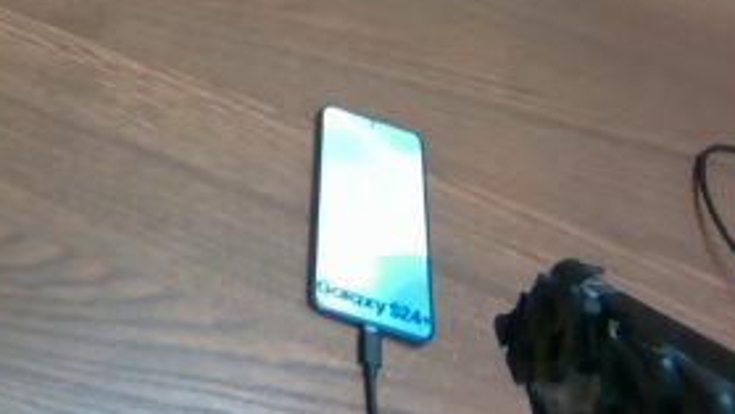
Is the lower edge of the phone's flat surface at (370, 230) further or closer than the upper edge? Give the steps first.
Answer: Normal (right, down, forward): (0.44, -0.50, -0.74)
Result: Closer.
